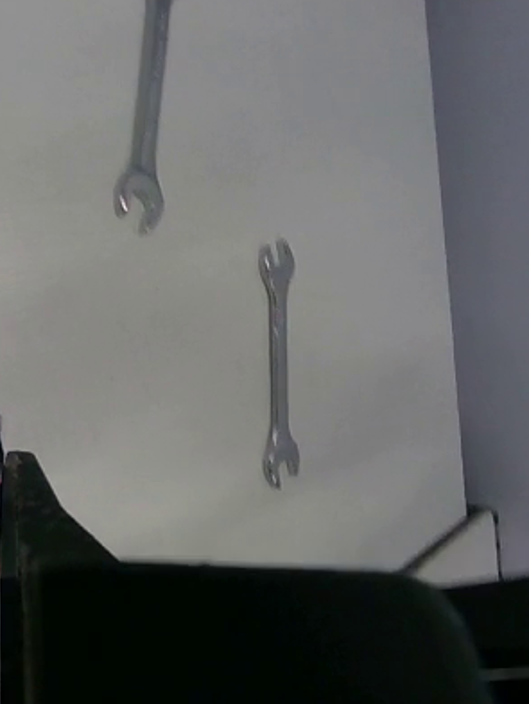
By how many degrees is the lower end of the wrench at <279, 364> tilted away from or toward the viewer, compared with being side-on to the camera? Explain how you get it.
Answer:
Ends: lower <281, 488>; upper <275, 239>
Axis, upper to lower (right, down, forward): [0.03, 1.00, 0.06]
Result: 4° away
